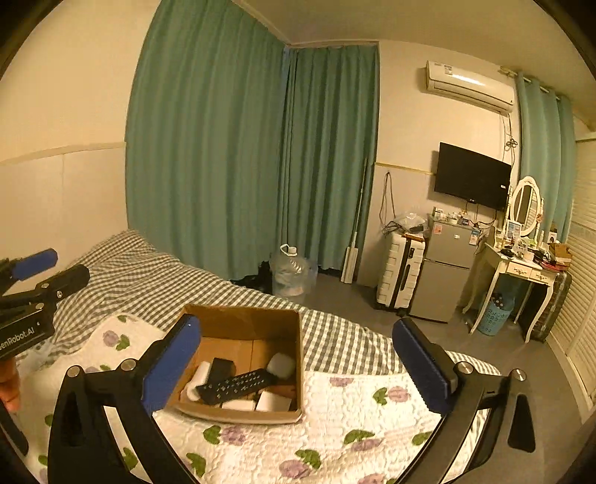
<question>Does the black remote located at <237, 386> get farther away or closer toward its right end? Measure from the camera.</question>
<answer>Farther away.</answer>
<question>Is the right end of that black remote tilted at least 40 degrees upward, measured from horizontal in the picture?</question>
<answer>No.</answer>
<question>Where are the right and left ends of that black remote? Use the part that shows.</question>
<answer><274, 372> and <200, 399></answer>
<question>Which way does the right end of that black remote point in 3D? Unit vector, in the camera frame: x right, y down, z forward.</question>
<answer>(0.56, 0.15, 0.81)</answer>
